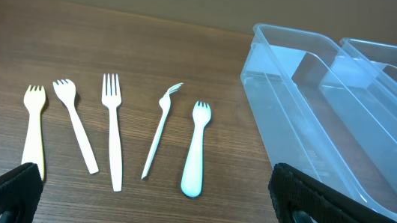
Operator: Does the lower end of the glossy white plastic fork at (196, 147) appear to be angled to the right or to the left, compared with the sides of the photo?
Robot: Left
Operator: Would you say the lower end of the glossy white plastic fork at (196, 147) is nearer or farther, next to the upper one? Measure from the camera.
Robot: Nearer
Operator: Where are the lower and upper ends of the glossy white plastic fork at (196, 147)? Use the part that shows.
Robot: (189, 196) and (203, 102)
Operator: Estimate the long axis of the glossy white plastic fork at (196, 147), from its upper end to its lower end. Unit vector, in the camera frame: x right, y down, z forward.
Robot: (-0.11, 0.65, -0.76)
